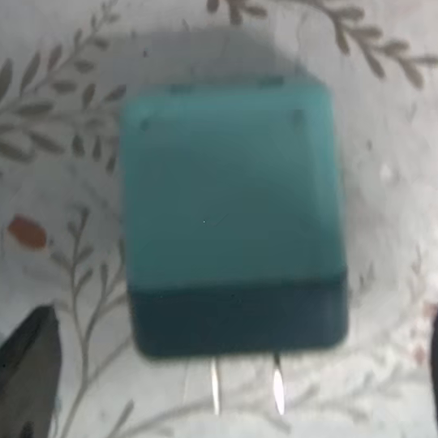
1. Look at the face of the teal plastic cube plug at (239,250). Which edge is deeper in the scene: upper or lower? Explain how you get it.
Normal (right, down, forward): [-0.10, 0.36, -0.93]
Result: Lower.
